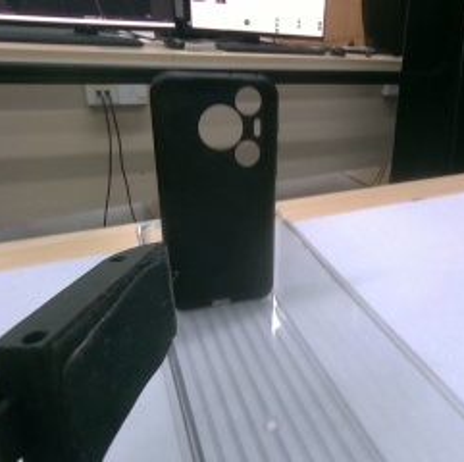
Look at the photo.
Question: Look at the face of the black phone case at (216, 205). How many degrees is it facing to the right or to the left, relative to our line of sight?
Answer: to the right by 8 deg

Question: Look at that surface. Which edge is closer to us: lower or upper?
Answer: the upper edge

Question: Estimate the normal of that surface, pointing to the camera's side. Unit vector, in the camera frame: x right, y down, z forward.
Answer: (0.17, 0.41, -0.90)

